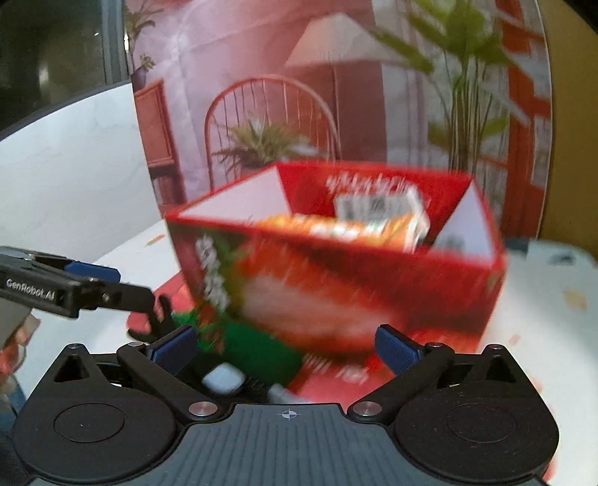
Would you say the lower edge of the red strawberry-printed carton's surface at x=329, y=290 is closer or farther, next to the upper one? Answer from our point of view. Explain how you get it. Normal (right, down, forward): x=-0.48, y=0.44, z=-0.76
Result: Farther.
